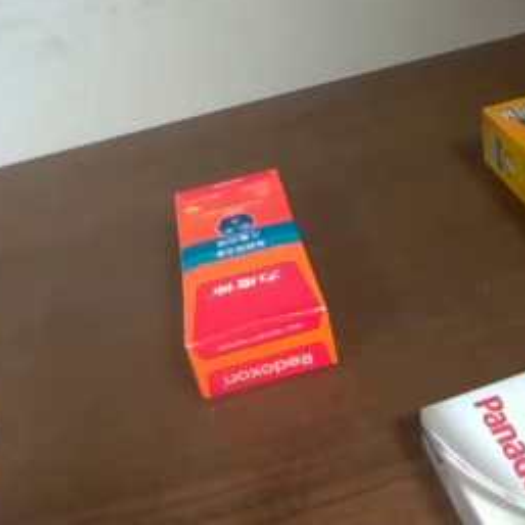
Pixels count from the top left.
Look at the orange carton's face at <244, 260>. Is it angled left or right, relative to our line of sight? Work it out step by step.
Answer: Normal (right, down, forward): (-0.21, -0.78, -0.59)
Result: left
